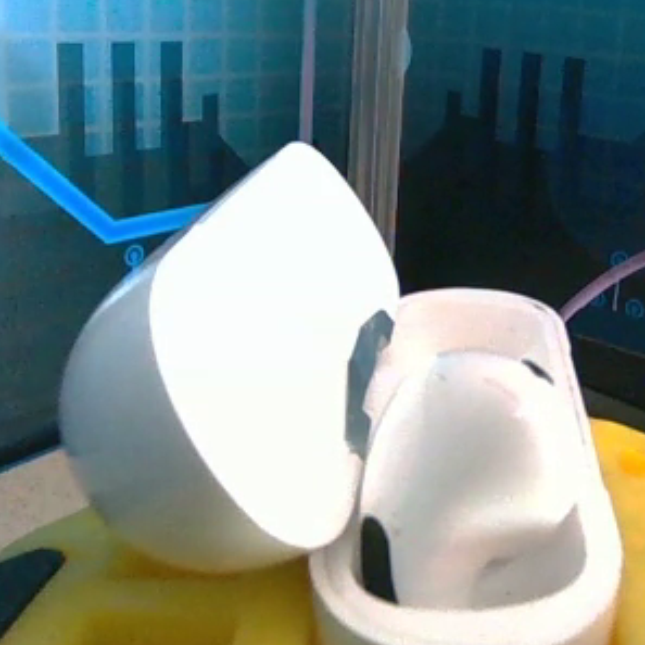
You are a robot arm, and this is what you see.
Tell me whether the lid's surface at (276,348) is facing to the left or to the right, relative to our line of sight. to the right
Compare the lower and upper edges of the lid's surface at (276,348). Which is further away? the upper edge
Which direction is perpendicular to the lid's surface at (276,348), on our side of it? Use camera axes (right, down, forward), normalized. (0.76, -0.40, -0.50)
